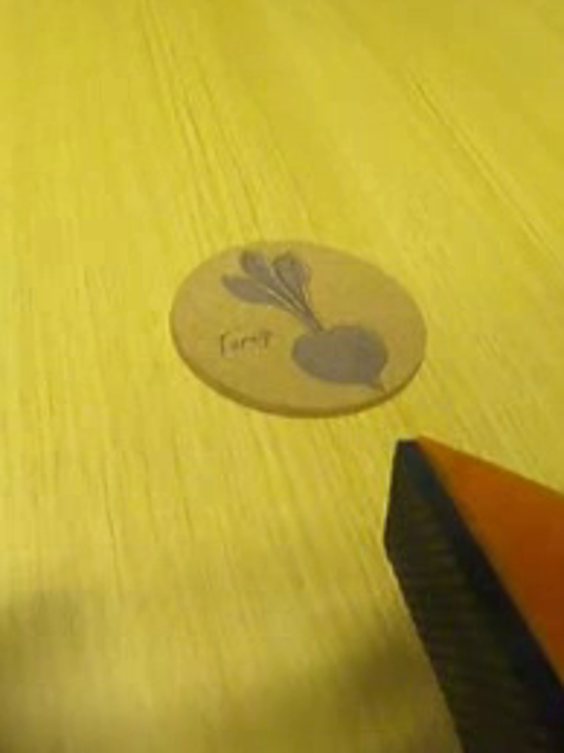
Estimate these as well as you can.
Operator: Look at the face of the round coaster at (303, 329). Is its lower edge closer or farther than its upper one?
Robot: closer
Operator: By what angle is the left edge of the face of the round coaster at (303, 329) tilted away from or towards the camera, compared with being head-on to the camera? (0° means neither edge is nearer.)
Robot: towards by 12°
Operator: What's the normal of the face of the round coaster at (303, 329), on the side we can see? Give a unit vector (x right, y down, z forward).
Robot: (0.15, -0.61, -0.78)
